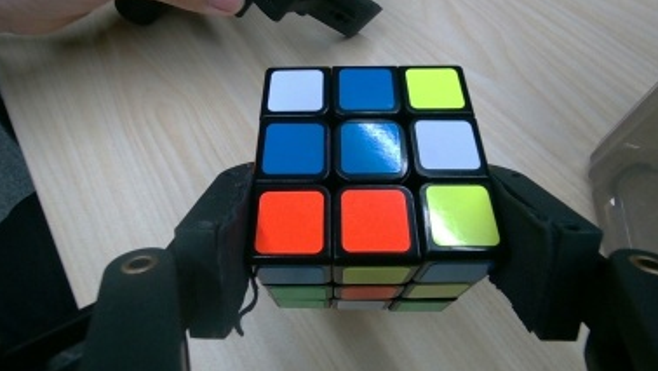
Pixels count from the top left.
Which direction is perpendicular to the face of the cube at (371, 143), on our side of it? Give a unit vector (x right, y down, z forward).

(-0.02, -0.45, -0.89)

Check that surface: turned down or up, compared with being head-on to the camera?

up

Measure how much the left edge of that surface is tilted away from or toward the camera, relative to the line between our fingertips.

away from the camera by 1°

